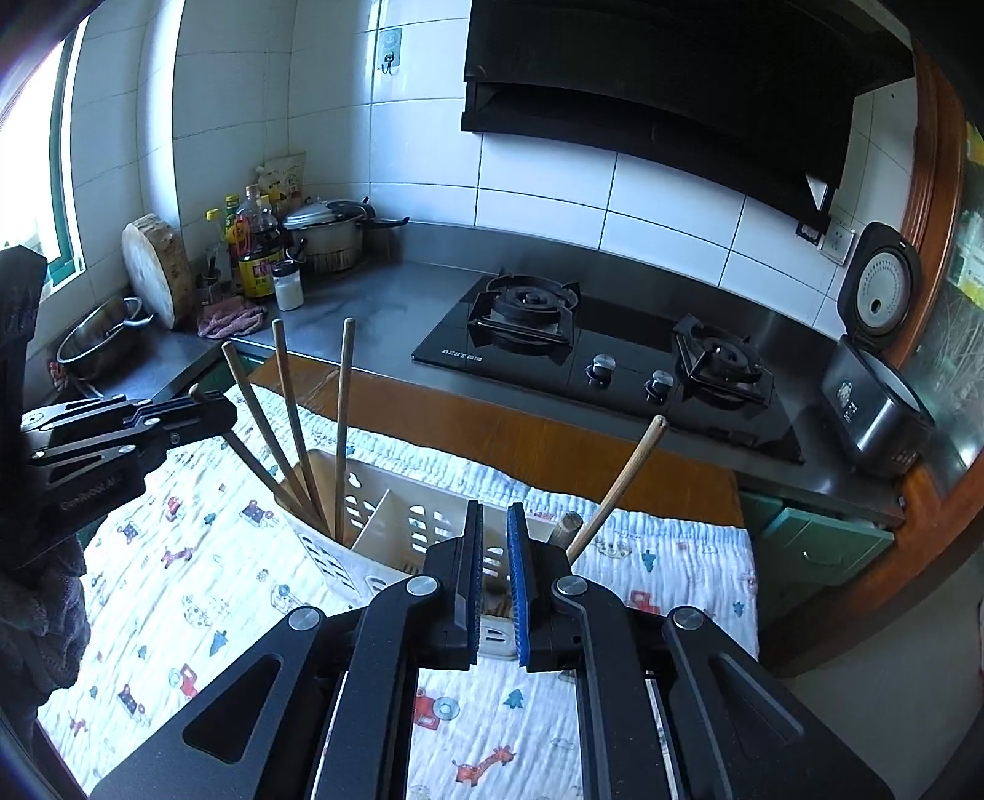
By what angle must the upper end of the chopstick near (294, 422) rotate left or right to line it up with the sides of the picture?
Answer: Turn it right by 13°.
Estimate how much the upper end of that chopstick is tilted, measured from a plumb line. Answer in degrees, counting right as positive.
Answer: 5
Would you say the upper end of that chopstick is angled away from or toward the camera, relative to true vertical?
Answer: Away from the camera.
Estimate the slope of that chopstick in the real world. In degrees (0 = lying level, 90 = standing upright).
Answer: 68°.
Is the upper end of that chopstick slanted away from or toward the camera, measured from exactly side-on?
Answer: Toward the camera.
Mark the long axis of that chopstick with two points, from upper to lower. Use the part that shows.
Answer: (276, 318) and (323, 524)
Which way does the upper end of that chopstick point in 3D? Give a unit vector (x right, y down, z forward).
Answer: (-0.06, -0.95, -0.30)
